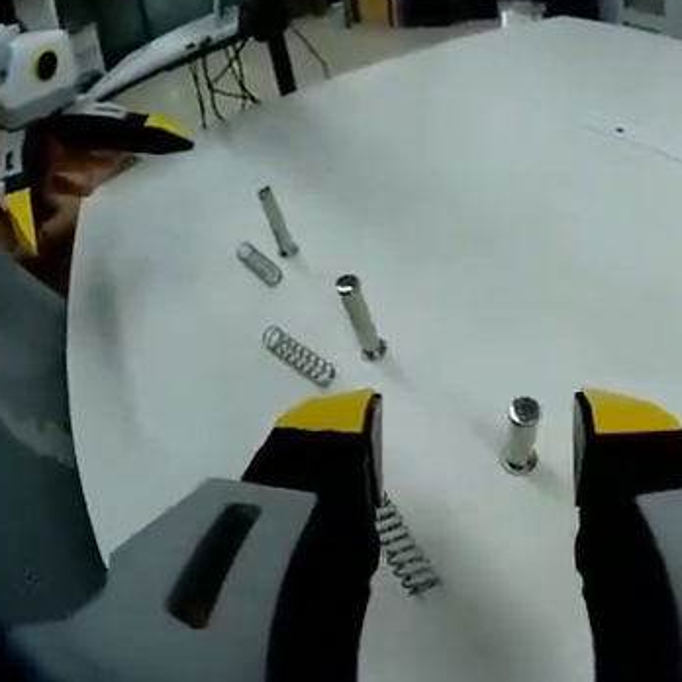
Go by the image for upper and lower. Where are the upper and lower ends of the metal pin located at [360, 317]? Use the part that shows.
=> [343, 275] and [378, 359]
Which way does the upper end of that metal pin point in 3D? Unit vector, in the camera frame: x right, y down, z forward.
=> (-0.30, -0.59, -0.75)
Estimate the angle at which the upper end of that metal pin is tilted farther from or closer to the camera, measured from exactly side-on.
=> 47 deg closer
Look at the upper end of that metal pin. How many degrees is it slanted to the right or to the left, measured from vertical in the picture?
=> 23 deg left
